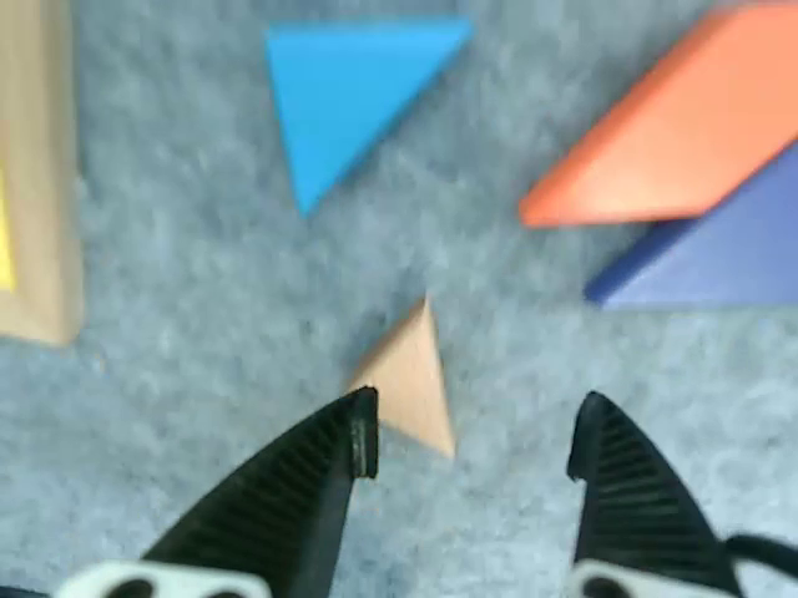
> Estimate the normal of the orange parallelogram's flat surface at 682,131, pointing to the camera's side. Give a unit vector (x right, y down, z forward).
[-0.07, 0.54, -0.84]
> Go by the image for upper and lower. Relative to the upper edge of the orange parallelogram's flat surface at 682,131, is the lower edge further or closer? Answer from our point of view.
Further.
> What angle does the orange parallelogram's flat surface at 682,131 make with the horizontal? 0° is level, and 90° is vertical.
0 degrees.
